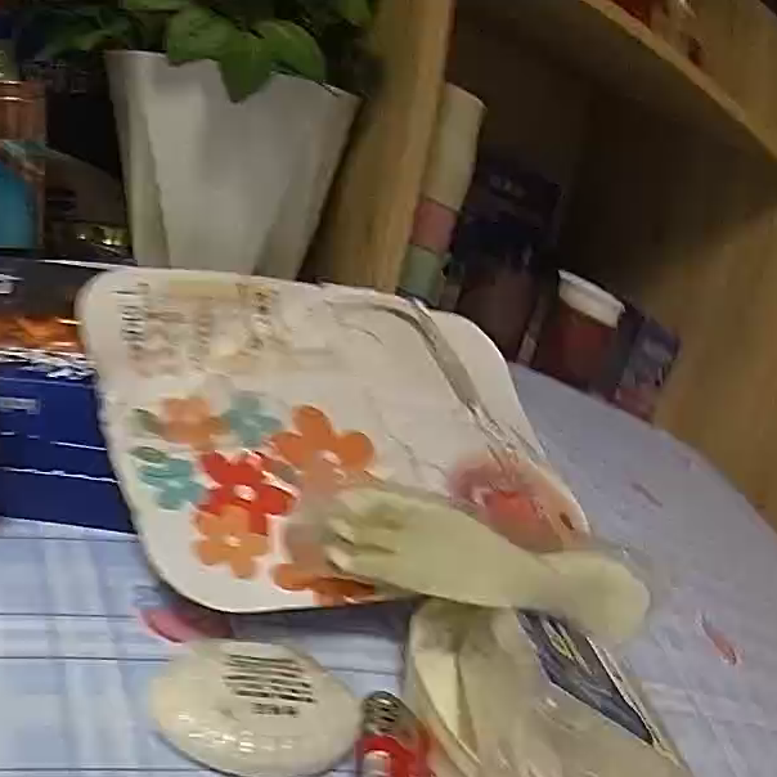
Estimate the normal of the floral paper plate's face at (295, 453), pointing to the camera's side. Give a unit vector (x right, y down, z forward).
(0.45, -0.61, -0.66)
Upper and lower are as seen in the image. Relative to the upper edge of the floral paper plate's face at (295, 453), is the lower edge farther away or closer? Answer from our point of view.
Closer
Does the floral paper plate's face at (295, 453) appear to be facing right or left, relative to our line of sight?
Right
